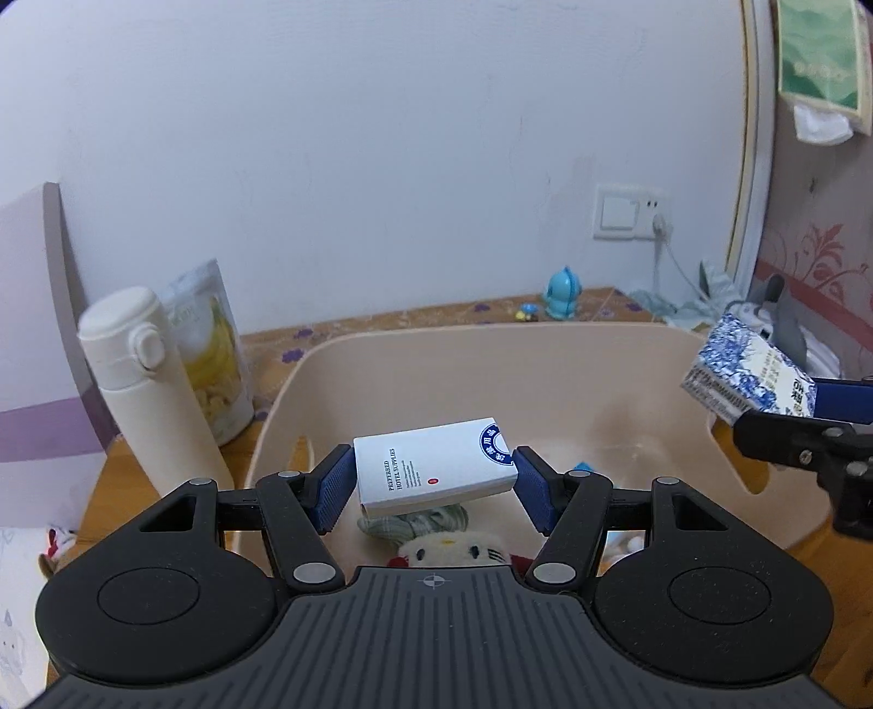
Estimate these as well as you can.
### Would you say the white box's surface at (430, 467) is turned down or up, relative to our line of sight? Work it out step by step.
Normal (right, down, forward): [0.07, -0.74, -0.67]
Result: up

